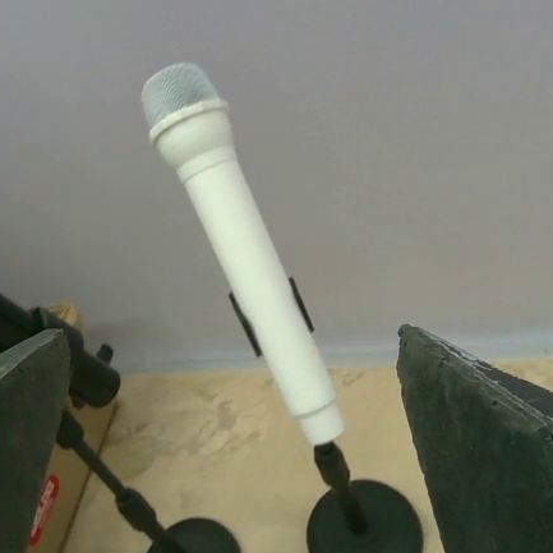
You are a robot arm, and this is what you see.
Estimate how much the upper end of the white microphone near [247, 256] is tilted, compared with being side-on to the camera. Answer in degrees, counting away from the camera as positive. -3
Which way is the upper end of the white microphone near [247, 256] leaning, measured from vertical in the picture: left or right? Left.
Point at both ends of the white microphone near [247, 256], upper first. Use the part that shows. [167, 67] and [327, 442]
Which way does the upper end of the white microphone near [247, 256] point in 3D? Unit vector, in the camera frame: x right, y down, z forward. (-0.39, -0.92, -0.10)
